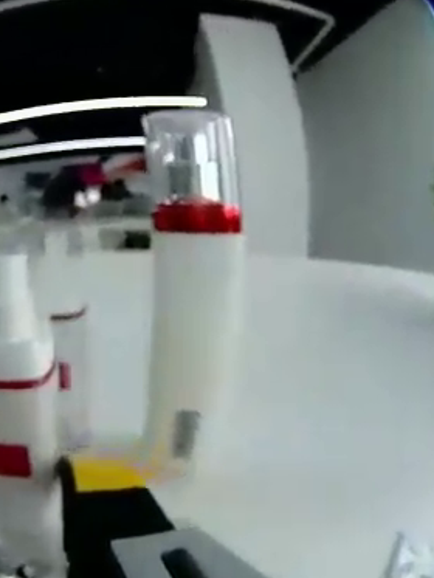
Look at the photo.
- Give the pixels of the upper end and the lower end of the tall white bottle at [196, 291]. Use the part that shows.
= [188, 110] and [168, 470]
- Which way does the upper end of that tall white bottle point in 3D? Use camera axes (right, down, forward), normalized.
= [0.08, -0.98, -0.18]
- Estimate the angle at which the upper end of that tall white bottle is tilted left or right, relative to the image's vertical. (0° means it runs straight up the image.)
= Right by 3 degrees
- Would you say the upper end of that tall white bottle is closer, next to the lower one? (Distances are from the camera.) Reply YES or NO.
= YES
